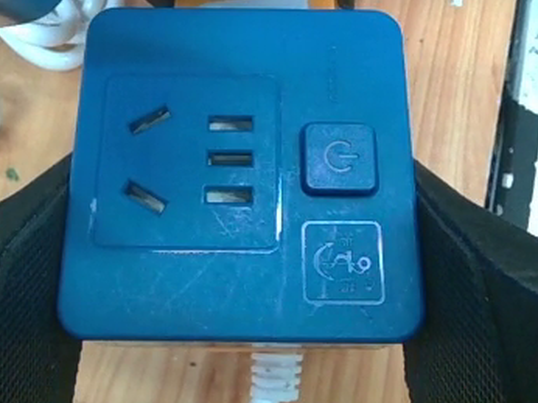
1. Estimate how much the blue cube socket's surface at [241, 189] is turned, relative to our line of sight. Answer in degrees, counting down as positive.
-13
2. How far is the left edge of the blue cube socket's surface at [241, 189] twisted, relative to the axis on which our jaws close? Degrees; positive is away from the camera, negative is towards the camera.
0
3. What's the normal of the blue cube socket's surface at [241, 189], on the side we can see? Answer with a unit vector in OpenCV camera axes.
(0.02, -0.21, -0.98)
